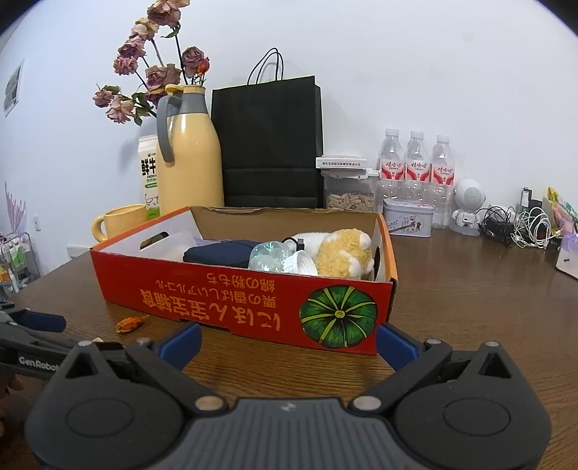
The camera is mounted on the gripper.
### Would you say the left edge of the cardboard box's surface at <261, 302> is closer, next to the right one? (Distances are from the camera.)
no

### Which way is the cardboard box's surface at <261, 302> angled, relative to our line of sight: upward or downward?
down

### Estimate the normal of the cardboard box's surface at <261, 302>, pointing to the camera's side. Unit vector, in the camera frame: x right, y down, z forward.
(-0.26, 0.33, -0.91)

